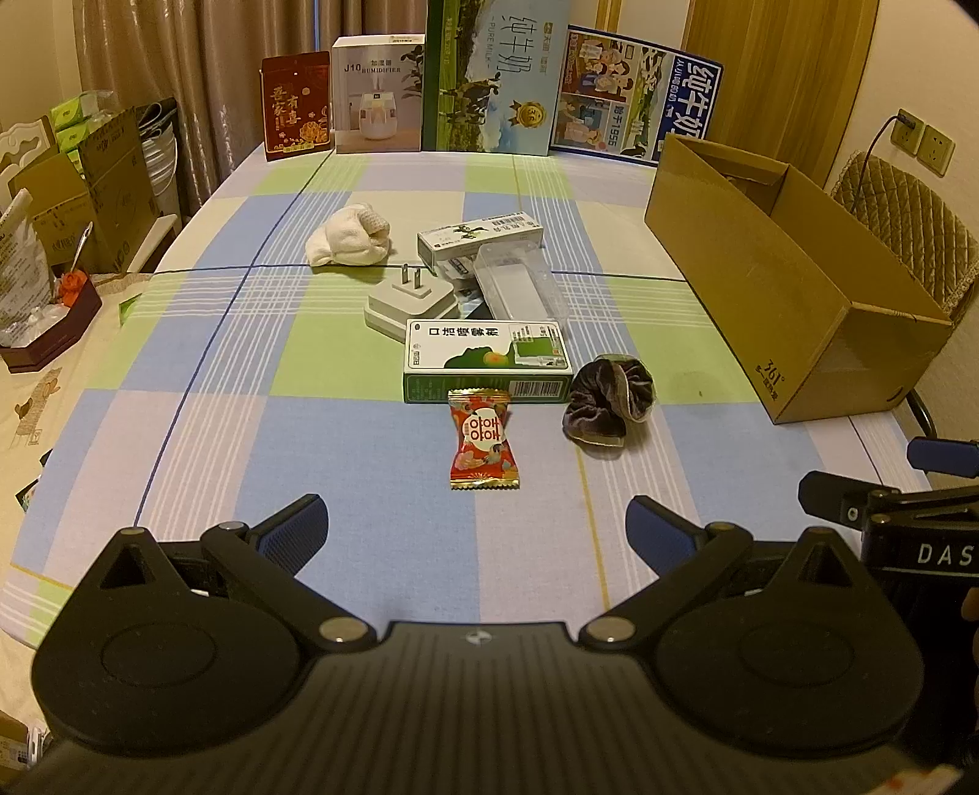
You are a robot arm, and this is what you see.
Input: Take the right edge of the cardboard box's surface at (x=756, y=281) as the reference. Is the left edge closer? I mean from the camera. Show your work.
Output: Normal (right, down, forward): (-0.99, 0.06, -0.11)
Result: Nope
